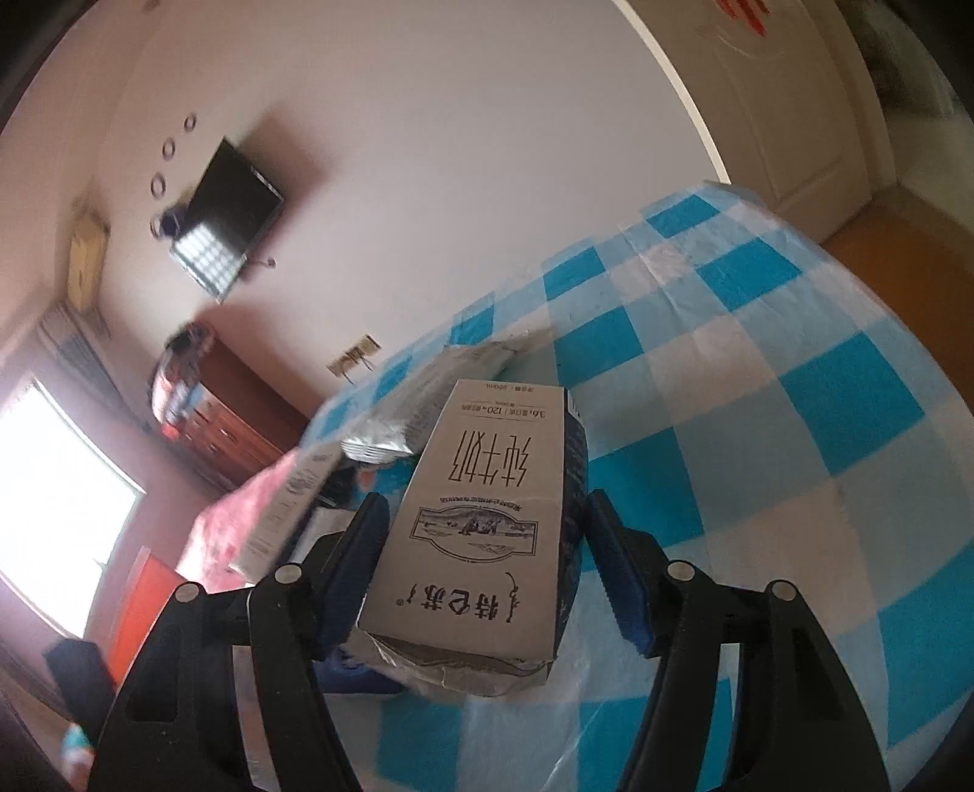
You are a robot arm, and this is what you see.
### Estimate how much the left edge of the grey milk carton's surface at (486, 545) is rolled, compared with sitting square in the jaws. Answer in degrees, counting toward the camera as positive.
-1

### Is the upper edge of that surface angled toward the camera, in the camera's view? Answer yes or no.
no

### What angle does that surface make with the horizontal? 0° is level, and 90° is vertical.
36°

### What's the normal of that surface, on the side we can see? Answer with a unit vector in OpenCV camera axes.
(-0.02, -0.79, -0.61)

